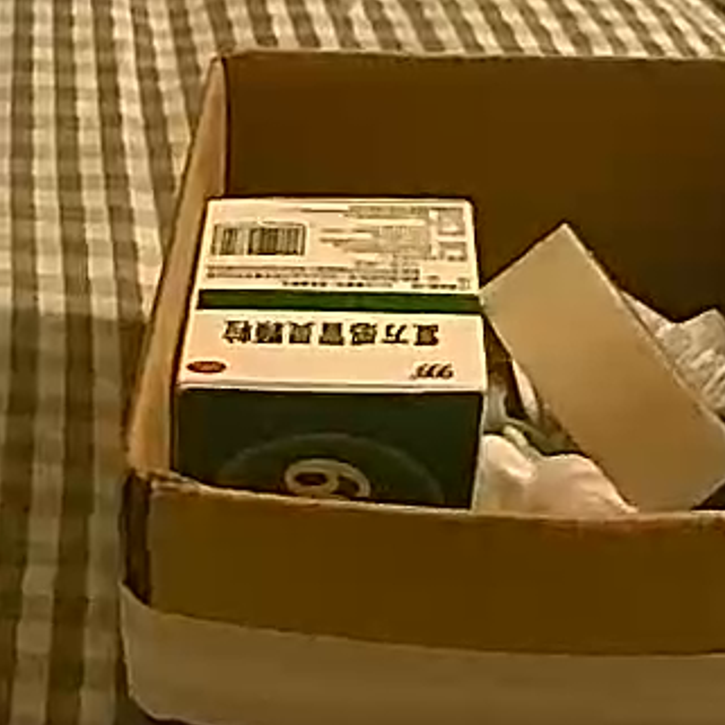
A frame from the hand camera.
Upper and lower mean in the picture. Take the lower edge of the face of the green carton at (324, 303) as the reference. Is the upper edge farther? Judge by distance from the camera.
yes
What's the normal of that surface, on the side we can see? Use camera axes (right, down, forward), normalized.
[0.02, -0.73, -0.68]
